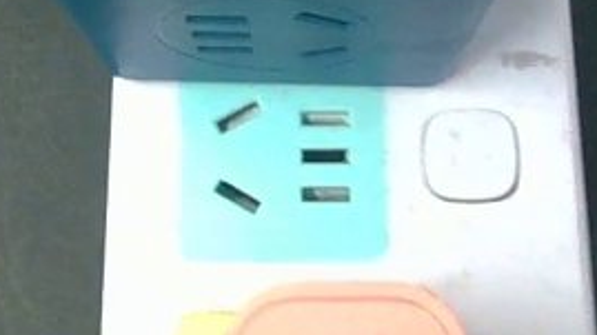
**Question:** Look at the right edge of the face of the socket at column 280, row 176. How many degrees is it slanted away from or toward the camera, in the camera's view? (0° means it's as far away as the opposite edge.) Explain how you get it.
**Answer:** Normal (right, down, forward): x=-0.01, y=-0.19, z=-0.98
Result: Toward by 1°

